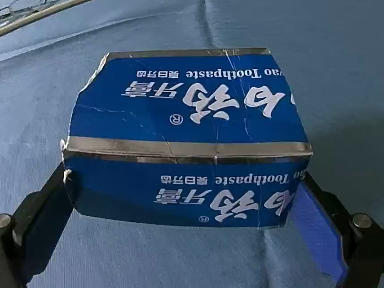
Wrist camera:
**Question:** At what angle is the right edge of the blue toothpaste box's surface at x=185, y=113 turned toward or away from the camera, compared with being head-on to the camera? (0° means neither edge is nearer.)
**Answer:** 2° toward

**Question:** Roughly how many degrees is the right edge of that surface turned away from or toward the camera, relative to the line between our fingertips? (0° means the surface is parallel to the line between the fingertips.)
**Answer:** 3° toward

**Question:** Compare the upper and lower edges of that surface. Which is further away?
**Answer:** upper

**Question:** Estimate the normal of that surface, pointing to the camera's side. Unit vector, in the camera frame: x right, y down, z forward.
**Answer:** [-0.01, -0.58, -0.81]

